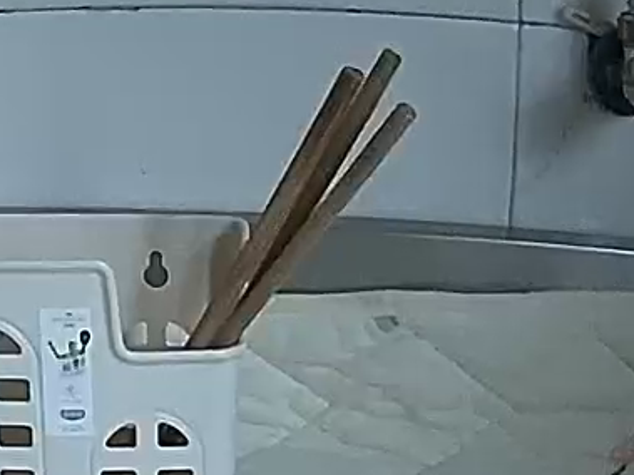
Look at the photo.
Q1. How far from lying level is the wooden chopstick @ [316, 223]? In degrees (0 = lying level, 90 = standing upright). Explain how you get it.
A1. Ends: upper [411, 106]; lower [219, 340]
Axis, lower to upper (right, down, forward): [0.54, -0.64, -0.55]
Up: [0.04, -0.96, -0.27]
Result: 52 deg

